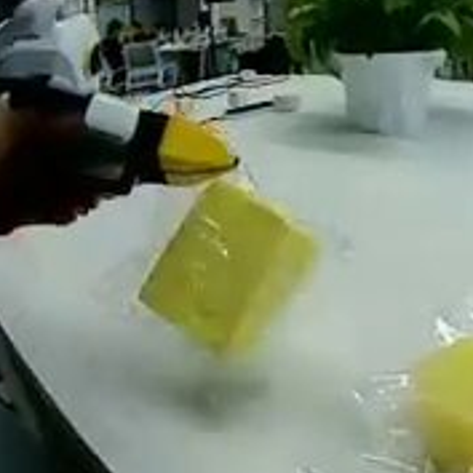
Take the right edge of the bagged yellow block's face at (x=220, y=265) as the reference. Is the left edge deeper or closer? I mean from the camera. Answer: deeper
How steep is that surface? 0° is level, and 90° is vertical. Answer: 57°
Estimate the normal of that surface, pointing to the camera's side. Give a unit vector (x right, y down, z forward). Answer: (-0.27, -0.16, -0.95)
